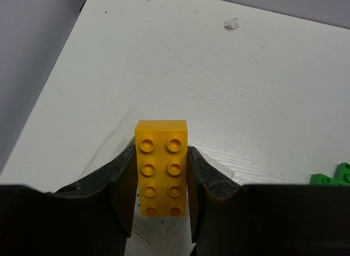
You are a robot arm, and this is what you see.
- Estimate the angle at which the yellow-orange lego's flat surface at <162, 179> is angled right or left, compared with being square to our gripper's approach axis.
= 0 degrees.
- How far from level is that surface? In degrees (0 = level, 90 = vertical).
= 32 degrees.
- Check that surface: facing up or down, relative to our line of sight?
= Down.
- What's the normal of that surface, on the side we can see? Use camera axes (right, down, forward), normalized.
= (0.01, 0.26, -0.96)
